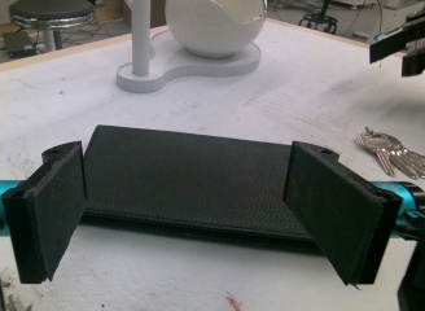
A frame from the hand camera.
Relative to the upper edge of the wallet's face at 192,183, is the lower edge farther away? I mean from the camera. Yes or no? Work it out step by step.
Normal (right, down, forward): (0.17, -0.75, -0.64)
Result: No.

